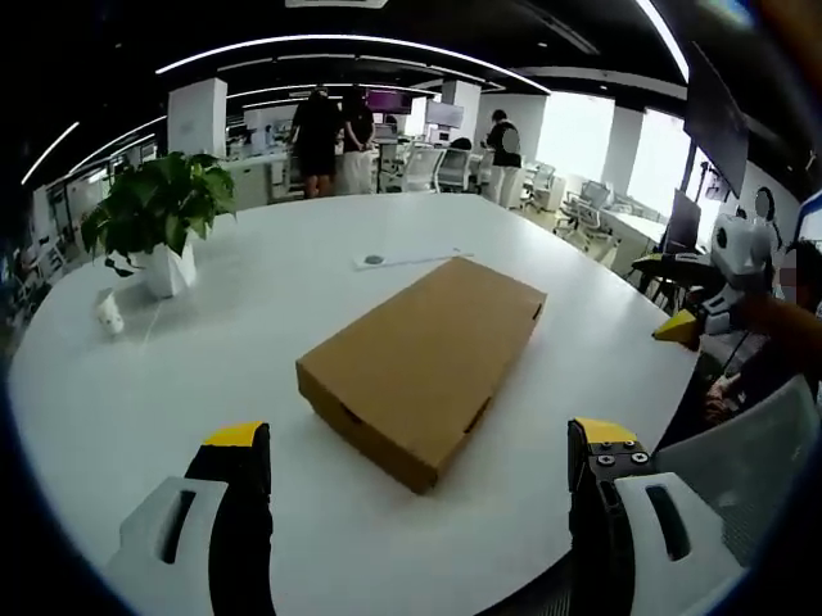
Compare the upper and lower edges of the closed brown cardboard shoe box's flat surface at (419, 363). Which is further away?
The upper edge.

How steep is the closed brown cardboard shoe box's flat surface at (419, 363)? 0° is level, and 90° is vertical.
1°.

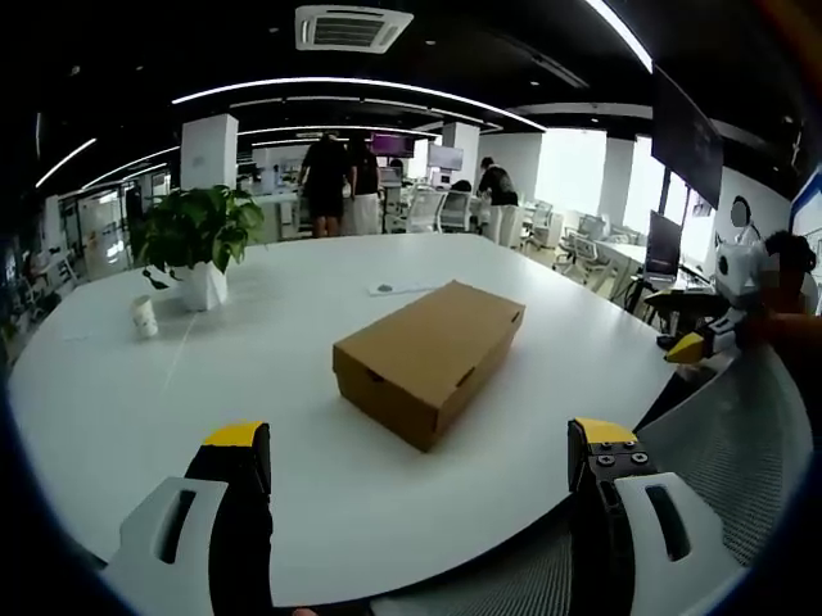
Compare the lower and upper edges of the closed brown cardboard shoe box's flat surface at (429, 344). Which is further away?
The upper edge.

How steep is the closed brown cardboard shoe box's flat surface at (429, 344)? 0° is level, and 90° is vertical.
1°.

